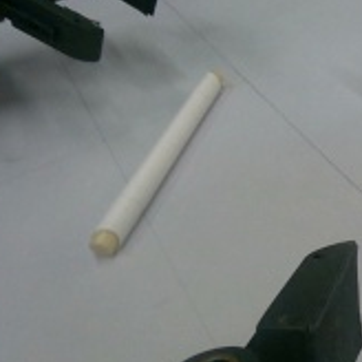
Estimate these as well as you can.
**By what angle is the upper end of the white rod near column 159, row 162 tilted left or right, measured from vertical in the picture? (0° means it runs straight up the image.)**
34° right

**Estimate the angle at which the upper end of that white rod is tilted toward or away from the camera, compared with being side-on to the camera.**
40° away

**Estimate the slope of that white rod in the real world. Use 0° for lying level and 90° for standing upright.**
0°

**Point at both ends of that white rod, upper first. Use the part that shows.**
column 217, row 75 and column 98, row 254

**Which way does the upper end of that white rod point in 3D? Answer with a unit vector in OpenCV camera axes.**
[0.38, -0.69, 0.62]

